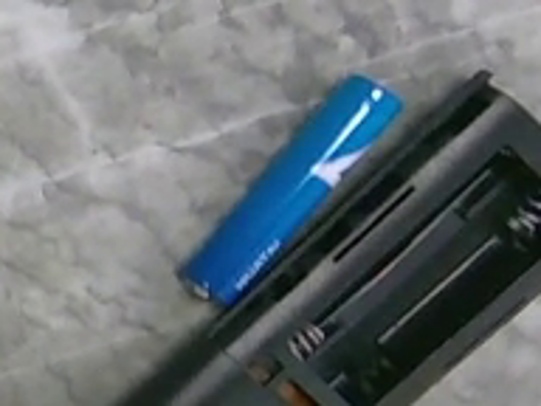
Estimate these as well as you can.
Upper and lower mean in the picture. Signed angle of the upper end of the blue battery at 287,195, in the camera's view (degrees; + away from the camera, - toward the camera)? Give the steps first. Ends: upper 379,83; lower 203,298
Axis, lower to upper (right, down, forward): (0.58, -0.81, 0.06)
Result: 4
